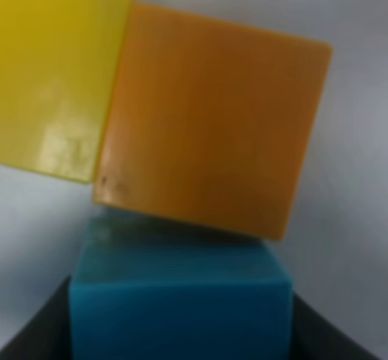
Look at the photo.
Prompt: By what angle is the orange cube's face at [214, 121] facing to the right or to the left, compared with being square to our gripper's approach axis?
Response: 2° to the left.

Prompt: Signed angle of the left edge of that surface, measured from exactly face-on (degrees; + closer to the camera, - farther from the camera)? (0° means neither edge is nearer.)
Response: 8

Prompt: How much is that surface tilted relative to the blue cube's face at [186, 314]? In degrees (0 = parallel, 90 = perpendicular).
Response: 2°.

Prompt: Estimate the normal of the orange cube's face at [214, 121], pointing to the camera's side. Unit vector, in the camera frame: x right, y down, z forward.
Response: (0.09, 0.16, -0.98)

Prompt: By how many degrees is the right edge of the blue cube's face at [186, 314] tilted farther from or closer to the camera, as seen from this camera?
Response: 7° farther from the camera.

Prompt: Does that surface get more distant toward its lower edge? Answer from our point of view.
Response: Yes.

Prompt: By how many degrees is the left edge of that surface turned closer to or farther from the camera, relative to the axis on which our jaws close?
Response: 0°.

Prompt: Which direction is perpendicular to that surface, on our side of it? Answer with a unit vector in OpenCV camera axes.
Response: (0.13, 0.16, -0.98)

